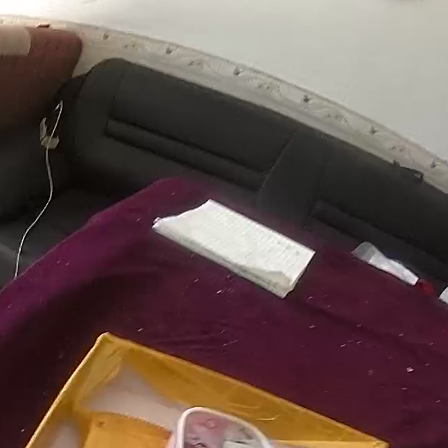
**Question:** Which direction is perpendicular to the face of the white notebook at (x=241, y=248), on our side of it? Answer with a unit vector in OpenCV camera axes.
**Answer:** [0.35, -0.87, -0.35]

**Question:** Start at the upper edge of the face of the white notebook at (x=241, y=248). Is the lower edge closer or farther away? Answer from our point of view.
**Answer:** Closer

